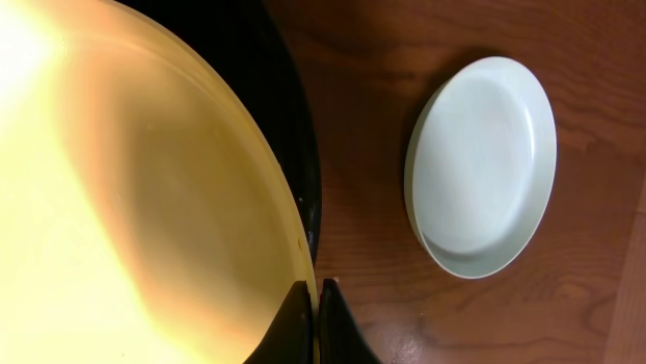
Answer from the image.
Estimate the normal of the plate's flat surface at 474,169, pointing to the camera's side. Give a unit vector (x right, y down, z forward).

(0.49, 0.14, -0.86)

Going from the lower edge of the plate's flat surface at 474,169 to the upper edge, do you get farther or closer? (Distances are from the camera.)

closer

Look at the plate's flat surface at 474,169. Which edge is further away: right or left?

the right edge

